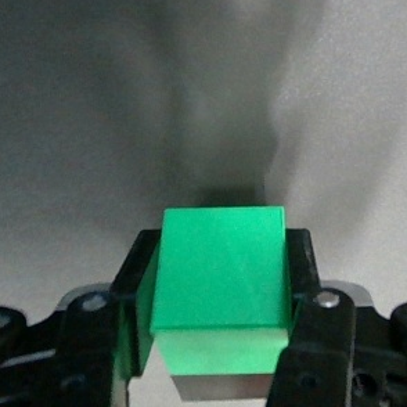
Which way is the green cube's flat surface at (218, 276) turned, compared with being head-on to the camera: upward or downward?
Up
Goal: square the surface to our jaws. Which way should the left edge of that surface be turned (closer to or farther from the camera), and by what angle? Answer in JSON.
{"turn": "none", "degrees": 0}
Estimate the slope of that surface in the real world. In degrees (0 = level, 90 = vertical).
84°
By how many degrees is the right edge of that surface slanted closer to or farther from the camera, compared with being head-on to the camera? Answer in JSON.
{"direction": "closer", "degrees": 5}
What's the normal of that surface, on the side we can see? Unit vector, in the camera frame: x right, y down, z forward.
(-0.09, -0.52, -0.85)
